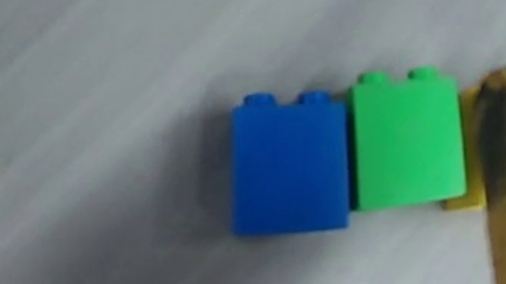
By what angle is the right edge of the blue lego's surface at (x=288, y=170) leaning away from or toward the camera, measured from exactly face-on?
away by 6°
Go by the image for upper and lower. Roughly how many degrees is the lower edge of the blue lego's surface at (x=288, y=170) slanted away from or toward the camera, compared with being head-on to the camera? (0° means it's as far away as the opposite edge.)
toward by 4°
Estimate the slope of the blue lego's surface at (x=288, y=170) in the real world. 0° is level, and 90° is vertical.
1°
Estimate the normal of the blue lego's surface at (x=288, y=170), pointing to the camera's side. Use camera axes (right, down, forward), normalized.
x=0.05, y=-0.11, z=-0.99
